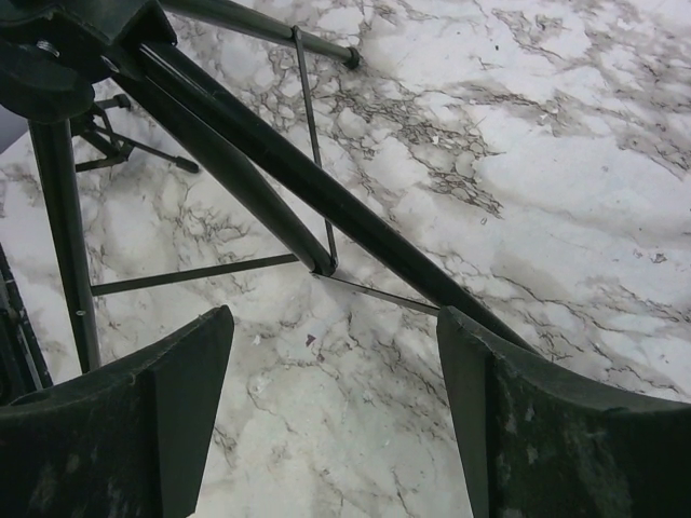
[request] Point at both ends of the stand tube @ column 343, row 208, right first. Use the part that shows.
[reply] column 528, row 355 and column 140, row 49
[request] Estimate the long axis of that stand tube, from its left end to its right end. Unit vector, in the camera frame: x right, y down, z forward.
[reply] (0.76, 0.56, 0.32)
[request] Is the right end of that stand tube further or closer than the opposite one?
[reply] Further.
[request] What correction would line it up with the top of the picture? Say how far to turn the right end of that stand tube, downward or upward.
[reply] Turn it up by 38 deg.
